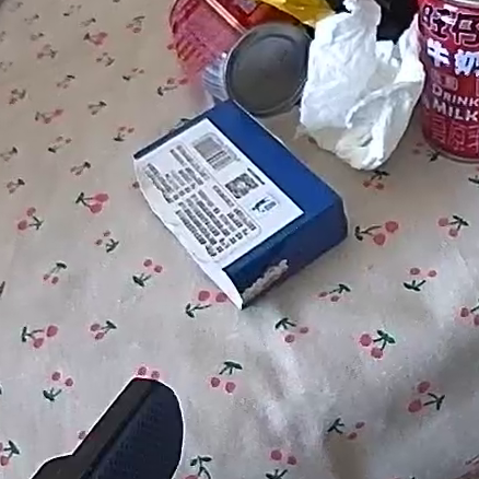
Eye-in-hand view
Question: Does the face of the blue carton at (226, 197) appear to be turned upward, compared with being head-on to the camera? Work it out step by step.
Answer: Normal (right, down, forward): (-0.24, -0.60, -0.76)
Result: Yes.

